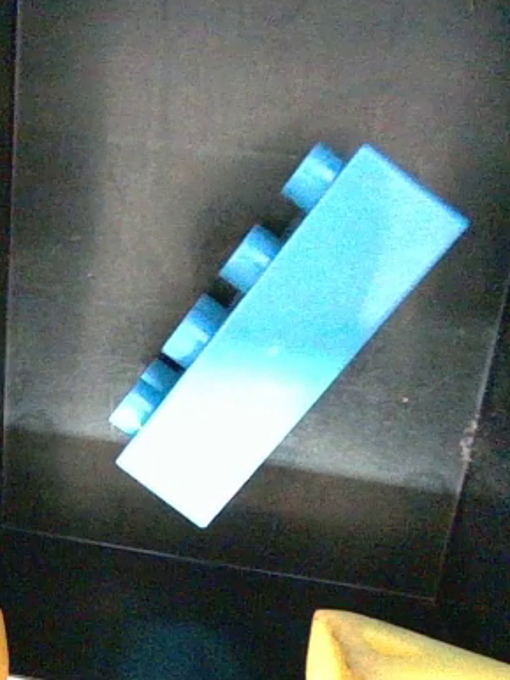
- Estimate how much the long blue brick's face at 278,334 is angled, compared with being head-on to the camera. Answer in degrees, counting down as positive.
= 12
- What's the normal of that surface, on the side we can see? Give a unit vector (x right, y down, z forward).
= [-0.06, 0.21, -0.98]
